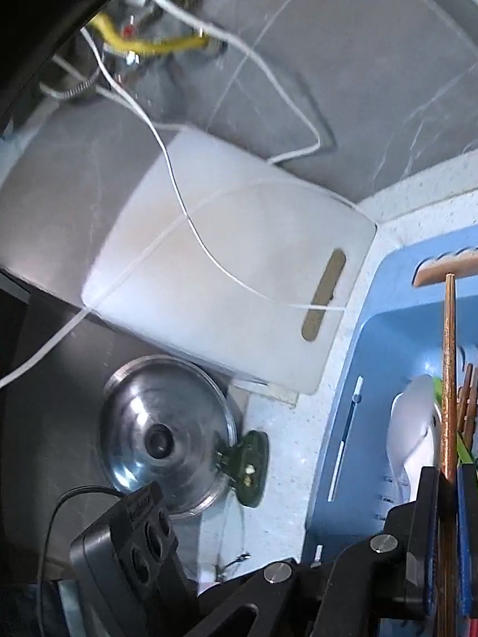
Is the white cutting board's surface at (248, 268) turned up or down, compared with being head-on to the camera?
up
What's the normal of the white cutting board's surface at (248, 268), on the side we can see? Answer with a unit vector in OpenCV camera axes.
(0.12, -0.14, -0.98)
